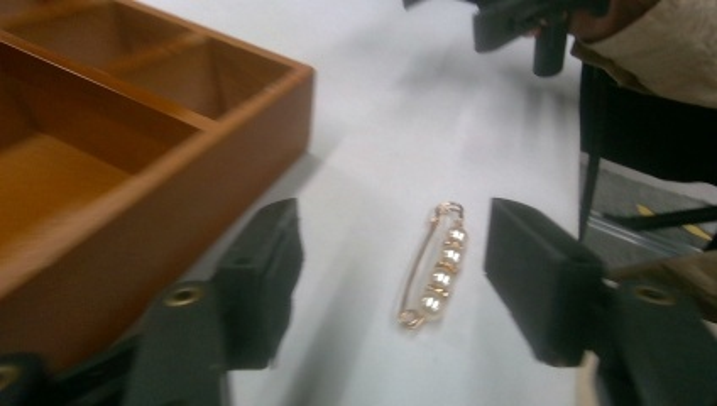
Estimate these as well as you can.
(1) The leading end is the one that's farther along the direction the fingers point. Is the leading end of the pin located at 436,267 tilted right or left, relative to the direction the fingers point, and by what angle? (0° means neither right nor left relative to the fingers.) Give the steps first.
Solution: Ends: upper 457,203; lower 415,333
Axis, lower to upper (right, down, forward): (0.38, -0.63, 0.67)
Fingers: (0.00, -0.30, 0.95)
Result: right by 25 degrees
